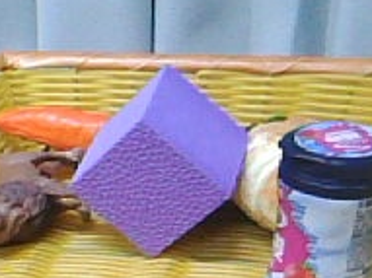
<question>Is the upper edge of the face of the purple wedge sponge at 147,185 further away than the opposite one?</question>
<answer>nope</answer>
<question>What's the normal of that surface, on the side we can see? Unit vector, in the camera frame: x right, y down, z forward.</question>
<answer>(-0.15, 0.51, -0.85)</answer>
